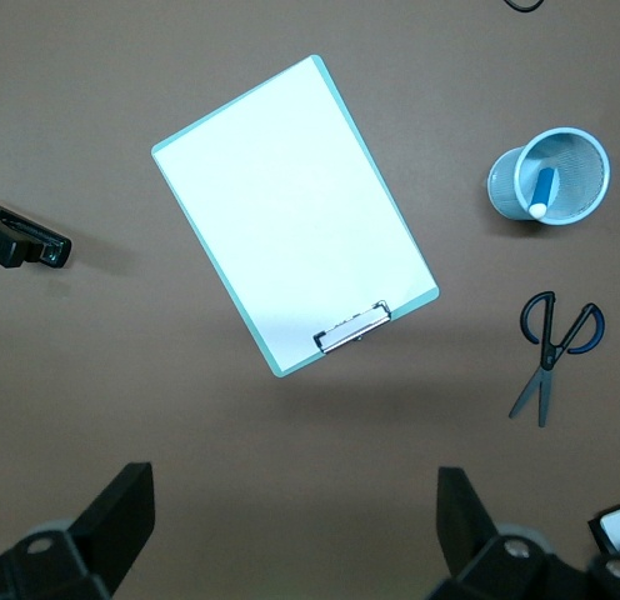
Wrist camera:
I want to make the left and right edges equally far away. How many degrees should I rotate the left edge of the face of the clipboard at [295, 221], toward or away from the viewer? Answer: turn it 7° toward the viewer
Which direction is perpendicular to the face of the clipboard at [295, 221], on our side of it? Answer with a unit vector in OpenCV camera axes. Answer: x=-0.09, y=0.13, z=-0.99
